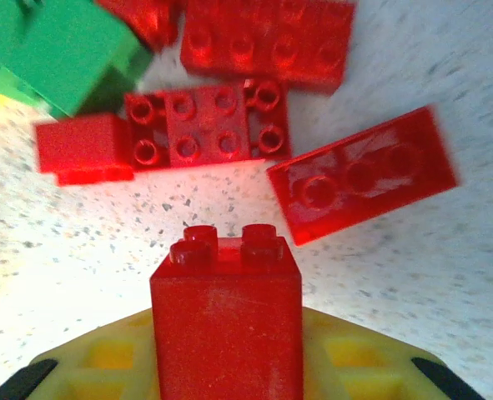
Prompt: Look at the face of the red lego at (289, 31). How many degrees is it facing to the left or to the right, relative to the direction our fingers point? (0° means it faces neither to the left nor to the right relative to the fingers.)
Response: to the left by 4 degrees

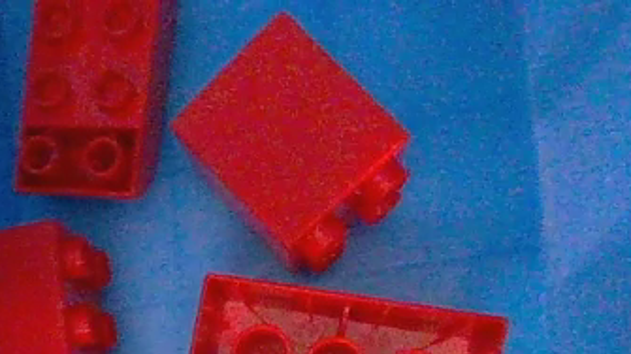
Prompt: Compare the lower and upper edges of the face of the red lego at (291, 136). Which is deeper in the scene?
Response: the upper edge

